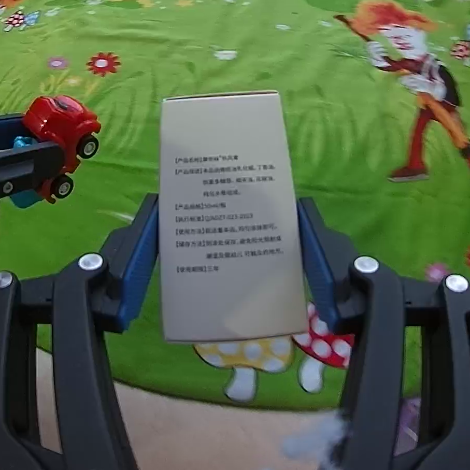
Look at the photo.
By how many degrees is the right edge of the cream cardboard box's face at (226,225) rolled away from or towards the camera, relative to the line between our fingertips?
0°.

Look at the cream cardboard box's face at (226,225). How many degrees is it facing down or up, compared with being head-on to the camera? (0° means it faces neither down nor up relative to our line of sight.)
9° up.

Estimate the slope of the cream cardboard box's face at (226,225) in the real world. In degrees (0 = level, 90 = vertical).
5°.

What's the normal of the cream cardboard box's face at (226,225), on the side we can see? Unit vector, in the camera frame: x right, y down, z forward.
(0.01, -0.13, -0.99)

